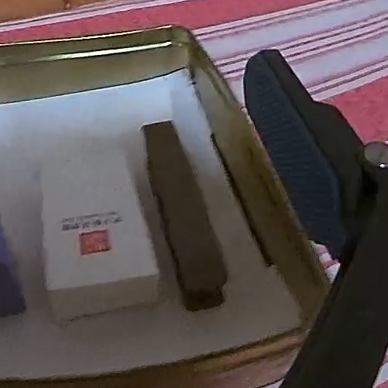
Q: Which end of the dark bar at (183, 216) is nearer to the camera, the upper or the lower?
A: Lower
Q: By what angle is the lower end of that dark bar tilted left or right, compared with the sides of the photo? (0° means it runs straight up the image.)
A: Right by 16 deg
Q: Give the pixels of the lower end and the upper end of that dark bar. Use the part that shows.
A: (209, 308) and (155, 122)
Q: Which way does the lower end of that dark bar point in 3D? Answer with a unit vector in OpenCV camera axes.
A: [0.25, 0.74, -0.63]
